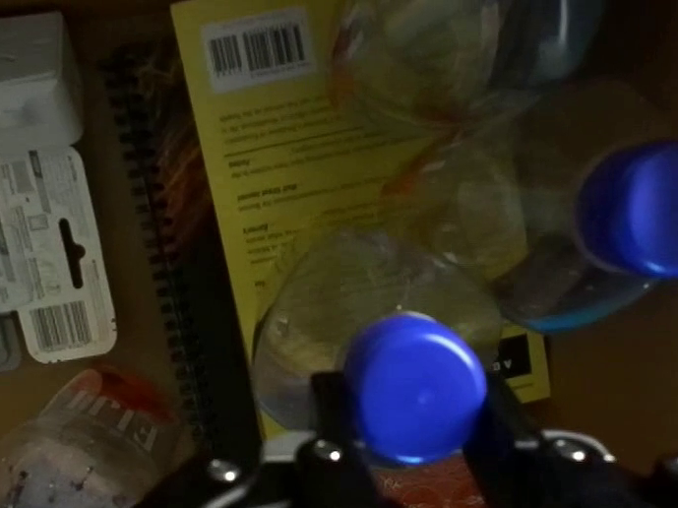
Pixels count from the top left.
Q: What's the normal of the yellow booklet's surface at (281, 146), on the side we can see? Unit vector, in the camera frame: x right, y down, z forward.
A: [0.12, 0.06, -0.99]
